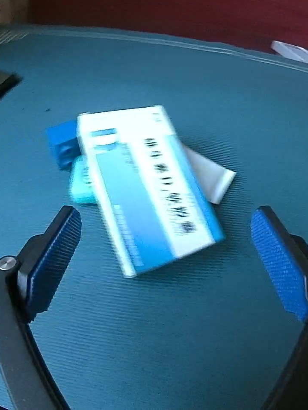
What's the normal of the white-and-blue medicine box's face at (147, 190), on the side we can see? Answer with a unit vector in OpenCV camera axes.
x=0.29, y=-0.34, z=-0.90
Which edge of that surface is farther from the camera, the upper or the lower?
The upper edge.
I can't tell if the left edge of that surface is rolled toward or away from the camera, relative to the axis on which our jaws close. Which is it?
Toward the camera.
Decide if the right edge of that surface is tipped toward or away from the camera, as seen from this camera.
Away from the camera.
